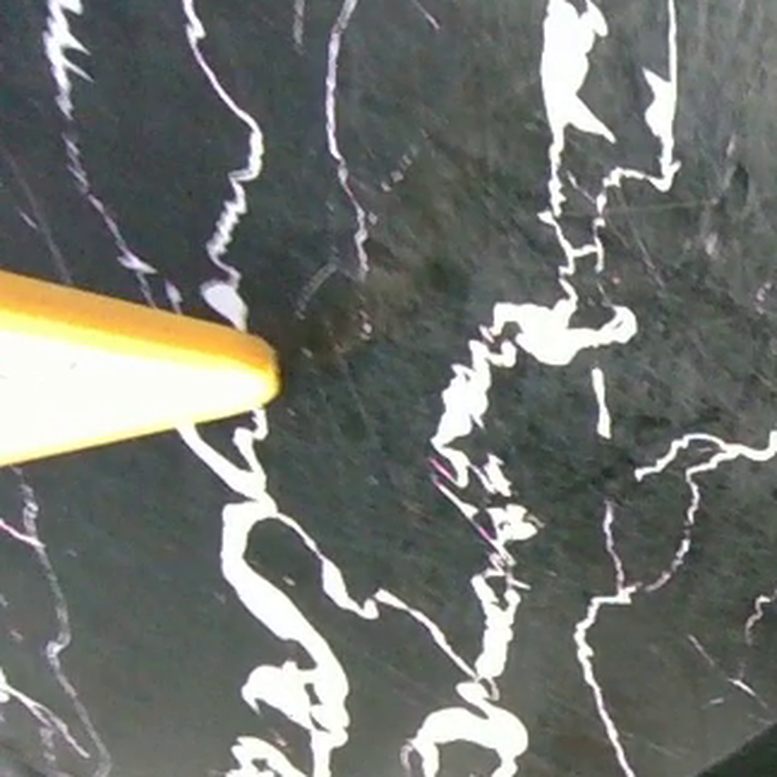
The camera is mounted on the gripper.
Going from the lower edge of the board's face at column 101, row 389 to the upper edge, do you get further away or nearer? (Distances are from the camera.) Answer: Nearer
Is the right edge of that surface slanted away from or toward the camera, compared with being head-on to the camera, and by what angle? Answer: 0 degrees
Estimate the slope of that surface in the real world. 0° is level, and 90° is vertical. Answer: 51 degrees
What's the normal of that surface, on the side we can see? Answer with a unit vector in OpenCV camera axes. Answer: (0.05, 0.94, -0.34)
